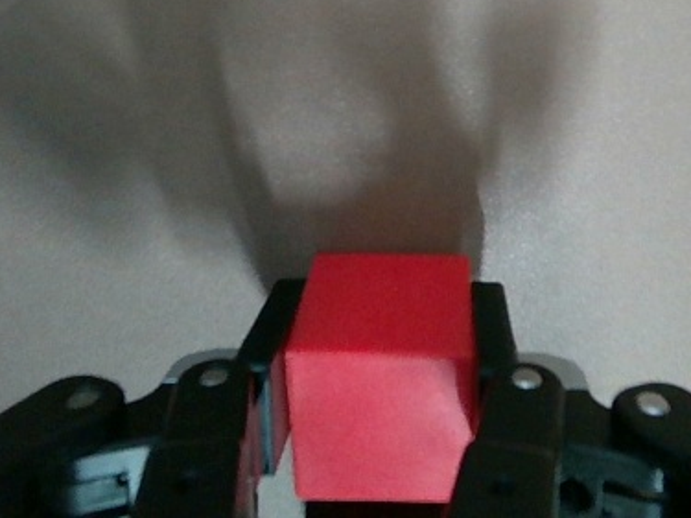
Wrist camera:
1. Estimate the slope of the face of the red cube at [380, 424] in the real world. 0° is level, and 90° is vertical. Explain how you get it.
Normal (right, down, forward): [-0.12, 0.44, -0.89]
Up: [-0.03, 0.58, -0.81]
Result: 11°.
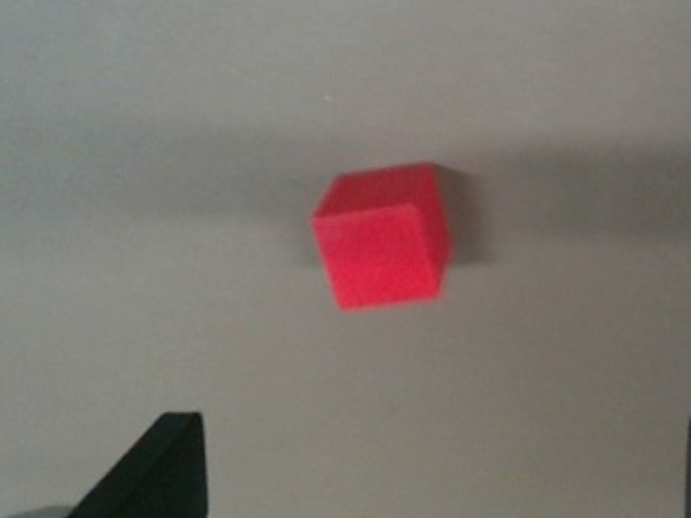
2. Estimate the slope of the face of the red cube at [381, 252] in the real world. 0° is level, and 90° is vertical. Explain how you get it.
Normal (right, down, forward): [-0.23, 0.43, -0.87]
Up: [-0.24, 0.48, -0.84]
Result: 3°.
